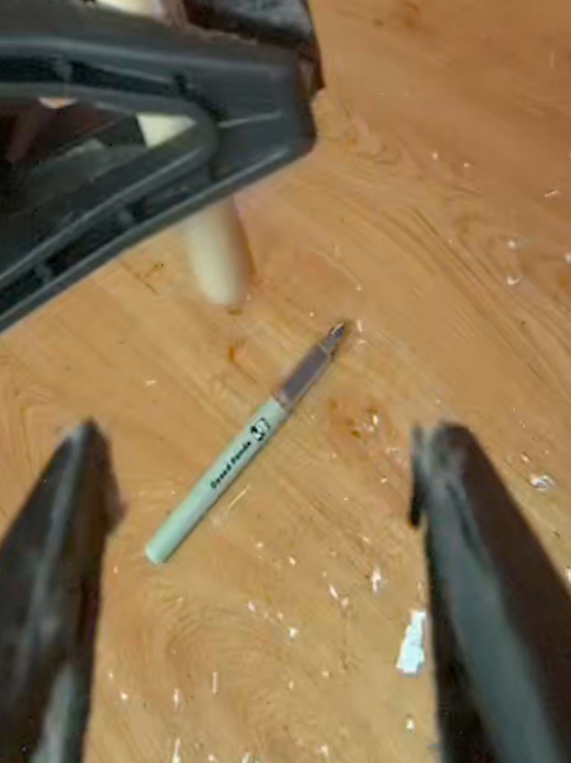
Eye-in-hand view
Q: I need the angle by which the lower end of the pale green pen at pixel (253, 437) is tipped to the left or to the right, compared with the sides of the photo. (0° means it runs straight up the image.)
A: 40° to the left.
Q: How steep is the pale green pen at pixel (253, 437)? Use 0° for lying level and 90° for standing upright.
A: 2°.
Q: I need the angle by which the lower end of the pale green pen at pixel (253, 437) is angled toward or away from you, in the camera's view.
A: 2° toward me.
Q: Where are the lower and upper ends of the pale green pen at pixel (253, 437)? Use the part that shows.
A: (150, 560) and (347, 324)
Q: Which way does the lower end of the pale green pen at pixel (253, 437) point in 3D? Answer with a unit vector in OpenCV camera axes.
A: x=-0.70, y=0.71, z=-0.09
